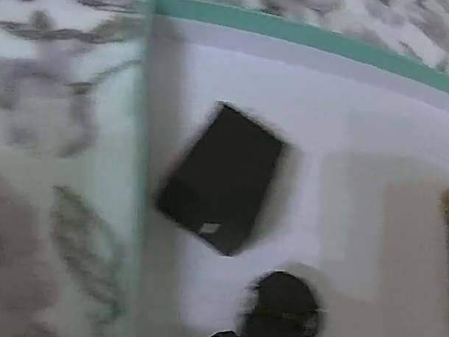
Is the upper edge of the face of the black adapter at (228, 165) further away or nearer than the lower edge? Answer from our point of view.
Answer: further away
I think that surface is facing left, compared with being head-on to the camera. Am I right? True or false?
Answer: false
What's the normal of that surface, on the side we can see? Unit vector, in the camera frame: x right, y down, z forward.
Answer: [0.36, -0.51, -0.78]
